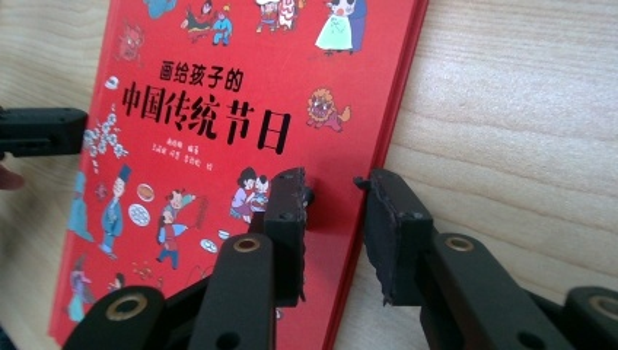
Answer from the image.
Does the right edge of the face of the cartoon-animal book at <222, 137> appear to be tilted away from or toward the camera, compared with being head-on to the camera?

Toward

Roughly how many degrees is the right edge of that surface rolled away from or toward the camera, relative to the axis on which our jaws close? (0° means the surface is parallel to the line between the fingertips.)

Toward by 27 deg

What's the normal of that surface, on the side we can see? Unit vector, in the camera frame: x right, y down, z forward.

x=-0.45, y=-0.04, z=-0.89

